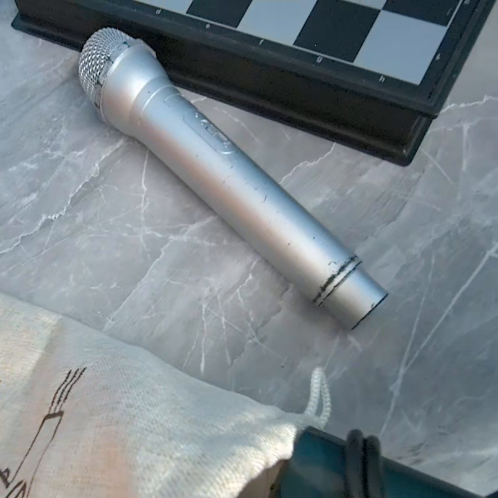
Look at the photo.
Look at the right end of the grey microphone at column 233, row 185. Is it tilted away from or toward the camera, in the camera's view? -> Toward.
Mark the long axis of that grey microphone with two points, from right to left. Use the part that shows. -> column 369, row 312 and column 84, row 46
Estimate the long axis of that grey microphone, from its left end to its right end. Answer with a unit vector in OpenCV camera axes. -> (0.72, 0.65, -0.25)
